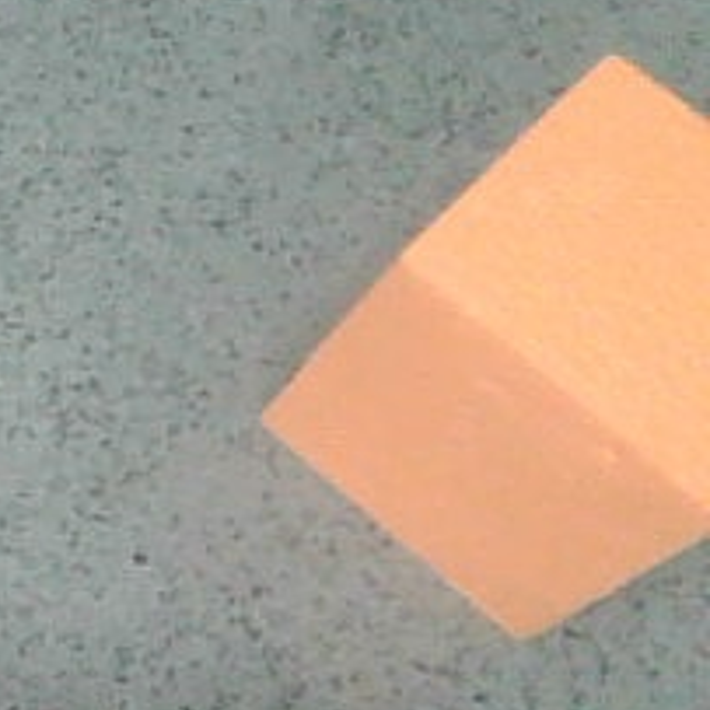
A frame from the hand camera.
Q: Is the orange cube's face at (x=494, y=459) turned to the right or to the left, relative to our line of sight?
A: to the left
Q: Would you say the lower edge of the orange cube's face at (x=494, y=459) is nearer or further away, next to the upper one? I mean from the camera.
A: further away
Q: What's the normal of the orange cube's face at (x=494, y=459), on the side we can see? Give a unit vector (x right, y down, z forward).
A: x=-0.56, y=0.58, z=-0.59
